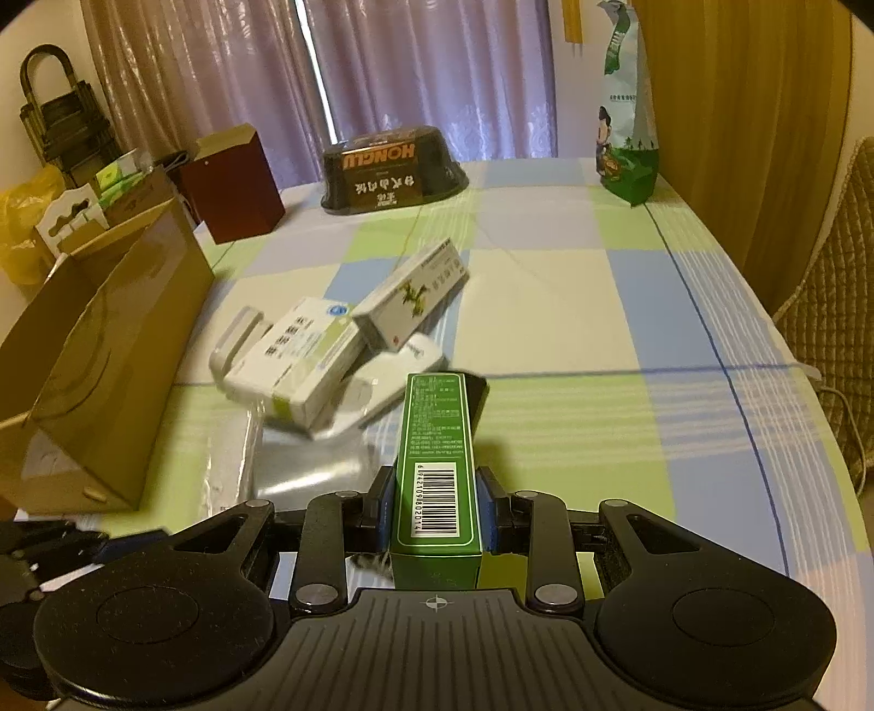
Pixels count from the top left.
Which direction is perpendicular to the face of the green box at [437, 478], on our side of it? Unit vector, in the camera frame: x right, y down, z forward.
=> x=-0.05, y=-0.86, z=-0.51
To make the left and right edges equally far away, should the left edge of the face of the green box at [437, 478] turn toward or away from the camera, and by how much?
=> Turn it 4 deg toward the camera.
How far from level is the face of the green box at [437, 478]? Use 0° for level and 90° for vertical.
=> 16 deg.
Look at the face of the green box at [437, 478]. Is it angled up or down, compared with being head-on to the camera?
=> Up.
